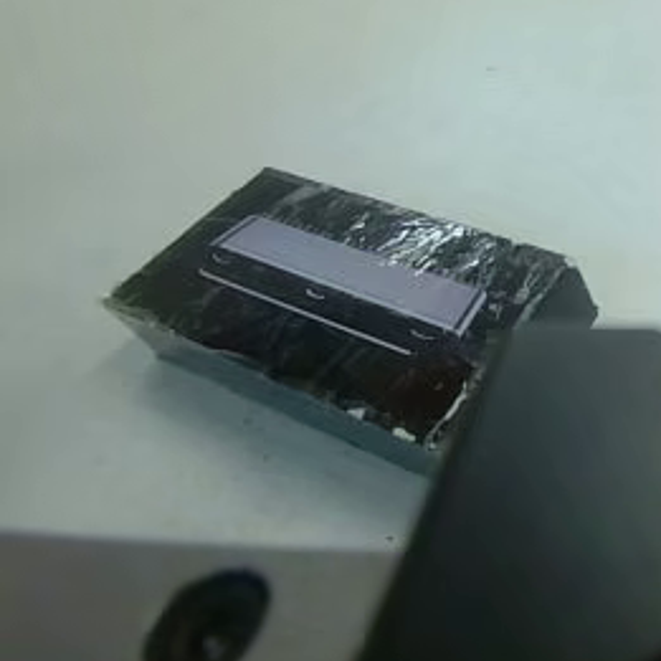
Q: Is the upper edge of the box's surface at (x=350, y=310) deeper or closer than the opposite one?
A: Deeper
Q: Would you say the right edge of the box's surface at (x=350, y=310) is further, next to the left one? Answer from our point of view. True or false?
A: False
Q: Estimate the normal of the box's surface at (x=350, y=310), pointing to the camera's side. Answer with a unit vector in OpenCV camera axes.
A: [-0.47, -0.50, -0.72]
